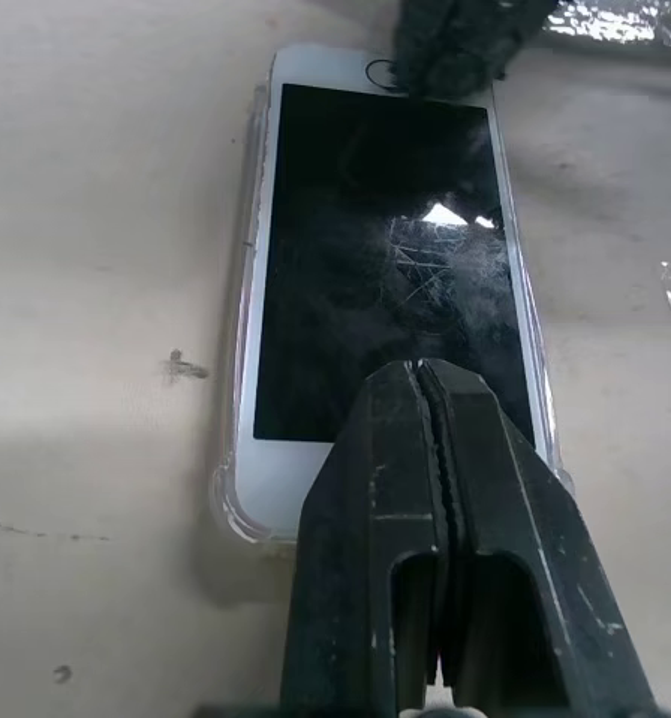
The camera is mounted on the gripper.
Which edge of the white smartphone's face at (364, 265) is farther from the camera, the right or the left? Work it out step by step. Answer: Normal (right, down, forward): (0.13, -0.46, -0.88)
Result: Right.
